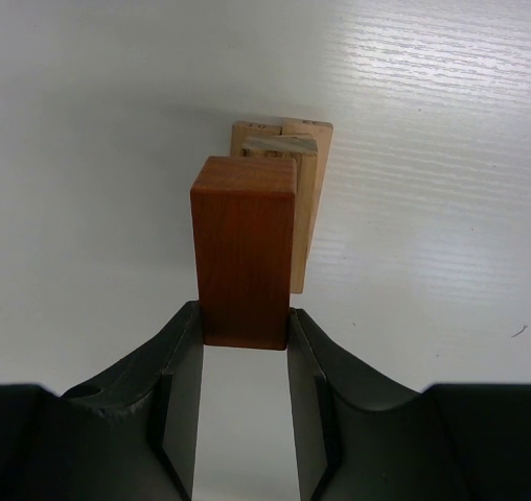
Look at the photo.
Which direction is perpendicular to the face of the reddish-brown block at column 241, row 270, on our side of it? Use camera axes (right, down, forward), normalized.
[-0.06, 0.51, -0.86]
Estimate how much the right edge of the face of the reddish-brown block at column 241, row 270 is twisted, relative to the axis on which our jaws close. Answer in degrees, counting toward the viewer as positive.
6
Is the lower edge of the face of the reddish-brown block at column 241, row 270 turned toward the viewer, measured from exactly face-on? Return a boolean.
false
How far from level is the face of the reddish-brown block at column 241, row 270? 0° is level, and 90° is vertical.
5°
